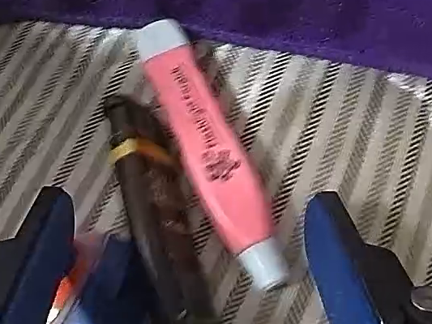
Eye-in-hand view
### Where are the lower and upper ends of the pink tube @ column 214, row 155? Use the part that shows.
column 276, row 288 and column 151, row 22

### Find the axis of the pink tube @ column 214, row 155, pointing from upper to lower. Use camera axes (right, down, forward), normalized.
x=0.40, y=0.85, z=-0.35

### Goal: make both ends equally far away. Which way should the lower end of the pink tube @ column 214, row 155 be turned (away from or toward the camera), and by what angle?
turn it away from the camera by 23°

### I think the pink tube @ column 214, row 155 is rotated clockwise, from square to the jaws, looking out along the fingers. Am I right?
nope

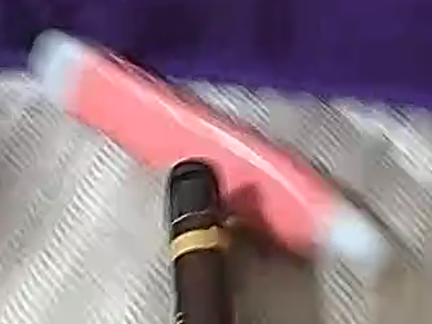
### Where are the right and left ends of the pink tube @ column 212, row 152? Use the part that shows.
column 387, row 258 and column 35, row 53

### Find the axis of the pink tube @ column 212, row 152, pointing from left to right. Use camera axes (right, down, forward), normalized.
x=0.78, y=0.46, z=-0.43

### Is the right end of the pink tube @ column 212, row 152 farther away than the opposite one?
nope

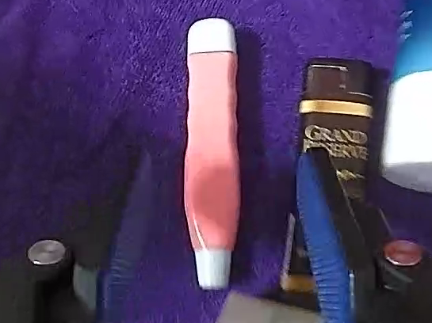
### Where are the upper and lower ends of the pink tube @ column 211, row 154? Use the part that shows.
column 210, row 19 and column 214, row 288

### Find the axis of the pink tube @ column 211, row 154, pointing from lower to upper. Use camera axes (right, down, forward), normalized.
x=-0.02, y=-0.98, z=0.22

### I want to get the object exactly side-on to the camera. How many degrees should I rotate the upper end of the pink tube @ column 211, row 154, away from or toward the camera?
turn it toward the camera by 15°

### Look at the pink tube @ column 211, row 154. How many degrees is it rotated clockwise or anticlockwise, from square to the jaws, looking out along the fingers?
anticlockwise by 2°

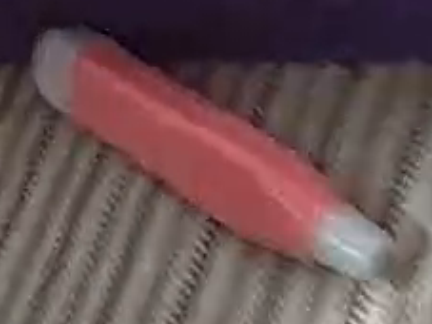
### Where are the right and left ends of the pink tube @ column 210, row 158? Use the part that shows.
column 385, row 269 and column 38, row 43

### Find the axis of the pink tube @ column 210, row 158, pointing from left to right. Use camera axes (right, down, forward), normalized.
x=0.69, y=0.44, z=-0.57

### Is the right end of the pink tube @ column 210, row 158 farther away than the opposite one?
nope

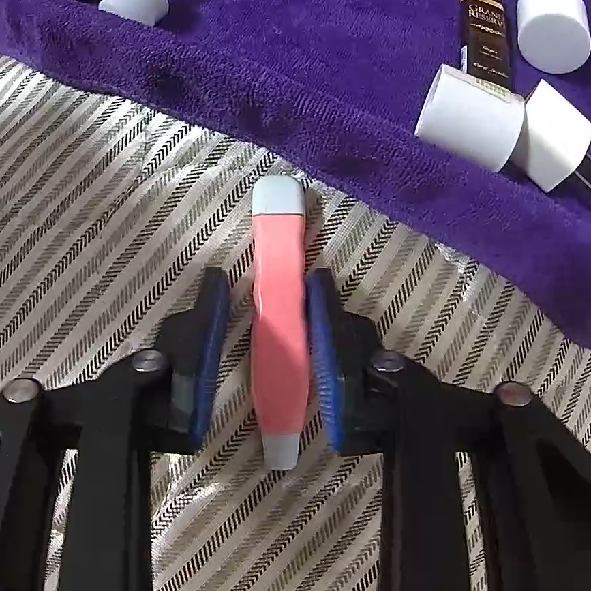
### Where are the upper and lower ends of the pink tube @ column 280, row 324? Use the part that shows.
column 281, row 175 and column 278, row 470

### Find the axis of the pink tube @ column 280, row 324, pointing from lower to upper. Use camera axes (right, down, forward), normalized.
x=0.00, y=-1.00, z=0.09

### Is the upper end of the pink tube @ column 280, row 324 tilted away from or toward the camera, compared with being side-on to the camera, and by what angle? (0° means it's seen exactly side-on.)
away by 1°

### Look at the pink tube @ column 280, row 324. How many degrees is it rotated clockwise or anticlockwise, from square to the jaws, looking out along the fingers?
clockwise by 1°

